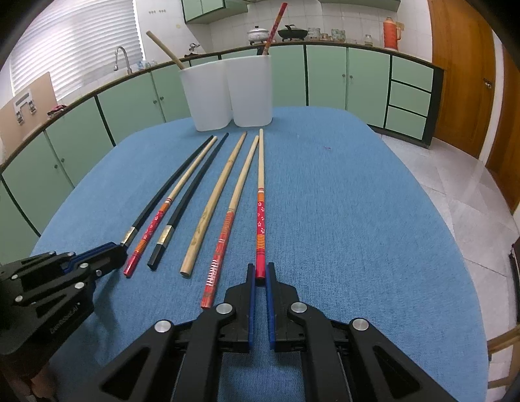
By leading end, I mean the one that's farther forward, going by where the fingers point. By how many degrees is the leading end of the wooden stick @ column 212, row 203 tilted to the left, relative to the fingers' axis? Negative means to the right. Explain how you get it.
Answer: Ends: upper column 245, row 131; lower column 183, row 276
Axis, lower to upper (right, down, forward): (0.12, -0.66, 0.74)
Fingers: (0.00, -0.17, 0.99)
Result: -8
